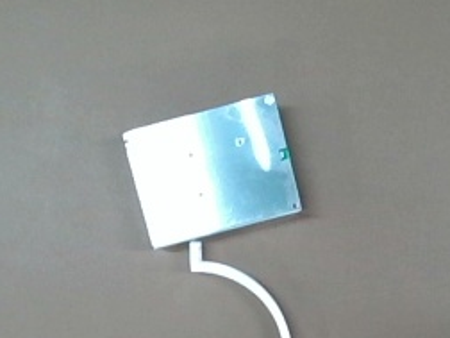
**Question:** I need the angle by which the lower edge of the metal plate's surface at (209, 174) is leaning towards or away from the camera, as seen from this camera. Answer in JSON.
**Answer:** {"direction": "towards", "degrees": 6}

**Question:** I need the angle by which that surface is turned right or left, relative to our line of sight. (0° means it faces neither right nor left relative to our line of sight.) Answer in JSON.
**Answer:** {"direction": "left", "degrees": 5}

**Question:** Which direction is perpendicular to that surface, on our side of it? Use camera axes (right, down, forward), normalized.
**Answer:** (-0.07, -0.12, -0.99)

